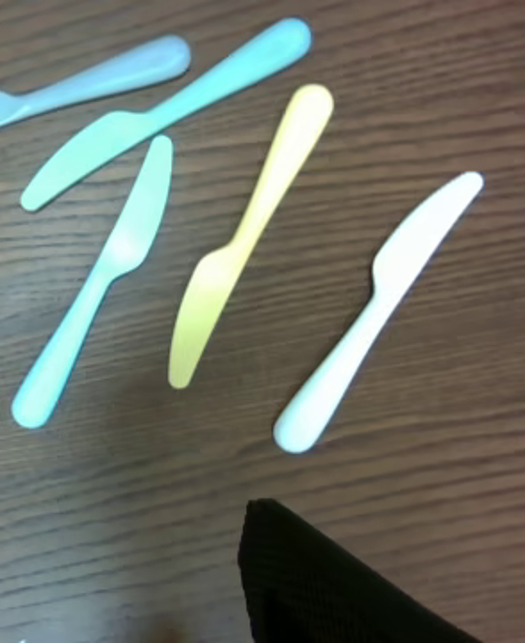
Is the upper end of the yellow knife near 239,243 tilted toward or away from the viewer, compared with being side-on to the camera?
away from the viewer
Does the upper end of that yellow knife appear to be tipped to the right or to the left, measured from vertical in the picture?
to the right
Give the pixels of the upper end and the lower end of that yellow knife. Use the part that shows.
325,87 and 163,380
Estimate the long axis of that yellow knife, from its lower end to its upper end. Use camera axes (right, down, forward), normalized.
x=0.47, y=-0.88, z=0.08
